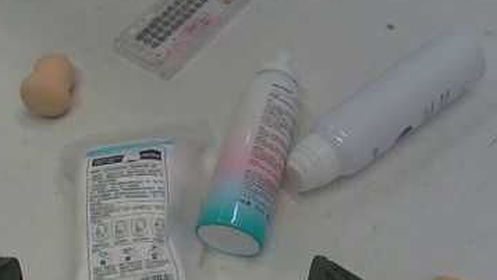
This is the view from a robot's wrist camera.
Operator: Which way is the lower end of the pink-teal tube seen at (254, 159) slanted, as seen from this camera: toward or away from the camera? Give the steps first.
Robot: Ends: lower (226, 253); upper (283, 61)
Axis, upper to lower (right, down, forward): x=-0.24, y=0.81, z=-0.54
Result: toward the camera
